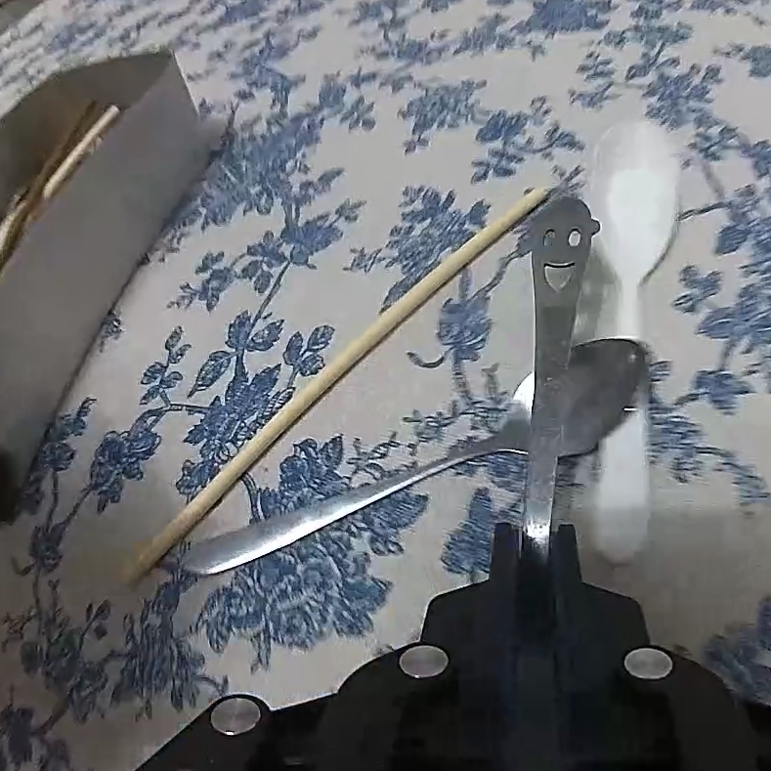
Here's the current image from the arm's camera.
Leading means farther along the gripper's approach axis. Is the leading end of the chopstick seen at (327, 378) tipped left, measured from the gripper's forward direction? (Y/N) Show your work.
Ends: right (546, 188); left (127, 585)
Axis, left to right (right, down, forward): (0.71, -0.67, 0.23)
Fingers: (0.23, -0.24, 0.94)
Result: N
